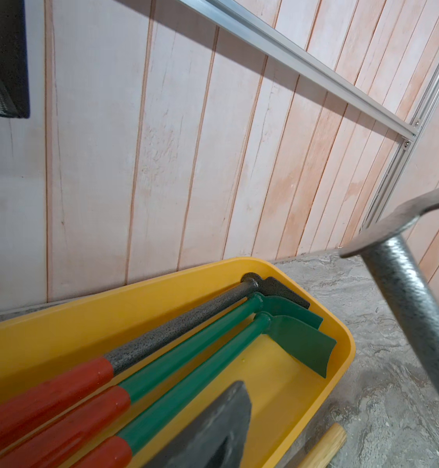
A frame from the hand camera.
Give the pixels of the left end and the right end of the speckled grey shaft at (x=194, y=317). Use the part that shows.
(x=109, y=365) and (x=257, y=282)
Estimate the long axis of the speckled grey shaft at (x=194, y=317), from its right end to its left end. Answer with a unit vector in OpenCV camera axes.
x=-0.62, y=0.14, z=-0.77
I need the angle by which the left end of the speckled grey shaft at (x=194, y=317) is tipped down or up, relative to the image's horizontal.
30 degrees down
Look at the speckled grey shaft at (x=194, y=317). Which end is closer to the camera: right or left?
left
